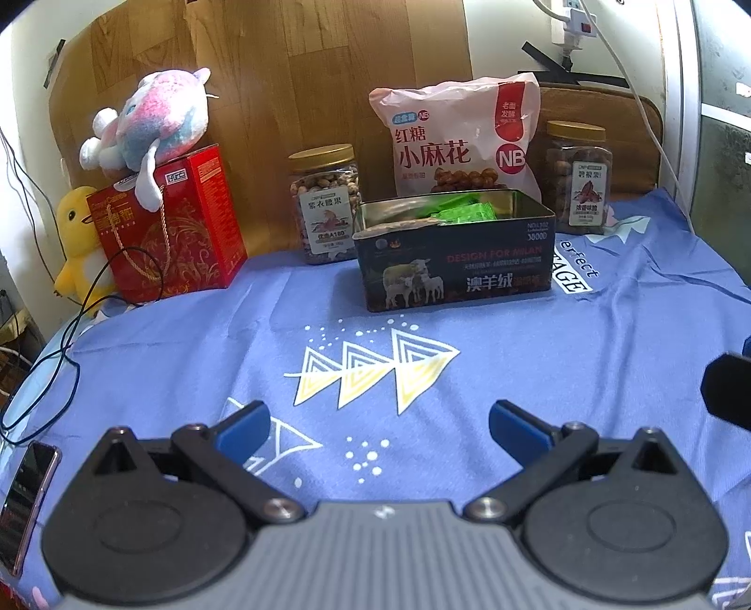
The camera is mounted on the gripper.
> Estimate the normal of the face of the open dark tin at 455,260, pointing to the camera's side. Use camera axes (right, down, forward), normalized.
(0.02, 0.52, -0.85)
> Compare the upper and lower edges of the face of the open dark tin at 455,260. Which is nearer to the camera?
upper
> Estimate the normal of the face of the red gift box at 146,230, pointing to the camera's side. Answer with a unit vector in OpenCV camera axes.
(0.07, 0.54, -0.84)
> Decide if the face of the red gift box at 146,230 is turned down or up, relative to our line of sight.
down
